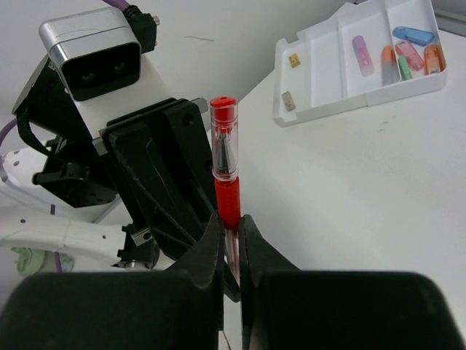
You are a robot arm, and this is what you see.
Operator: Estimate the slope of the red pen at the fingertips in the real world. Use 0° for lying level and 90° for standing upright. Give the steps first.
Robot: Ends: lower <233, 279>; upper <221, 96>
Axis, upper to lower (right, down, forward): [0.03, 0.72, 0.70]
Up: [-0.53, -0.43, -0.73]
Result: 56 deg.
